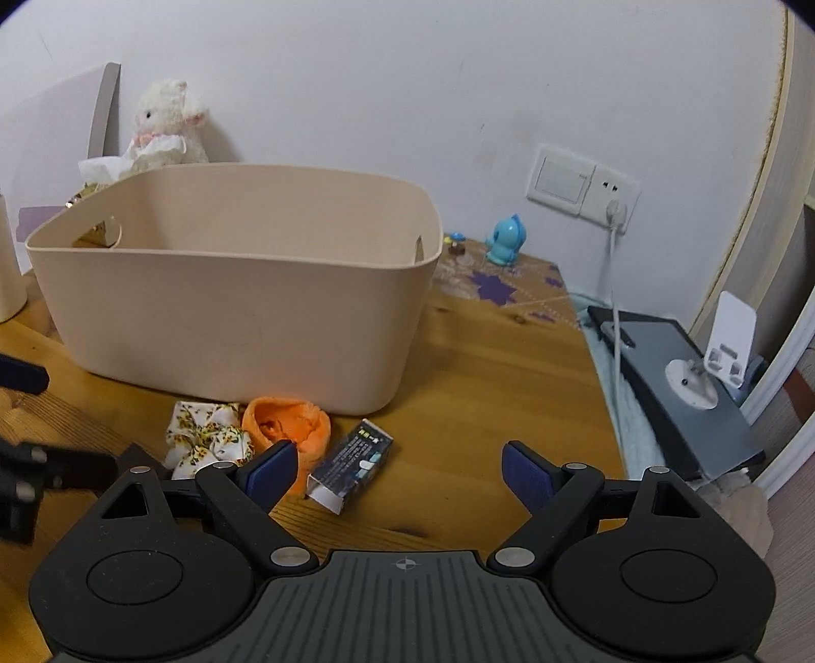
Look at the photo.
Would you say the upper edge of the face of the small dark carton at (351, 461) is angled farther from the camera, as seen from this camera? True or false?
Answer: True
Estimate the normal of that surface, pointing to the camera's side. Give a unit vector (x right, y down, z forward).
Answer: (0.25, -0.78, -0.57)
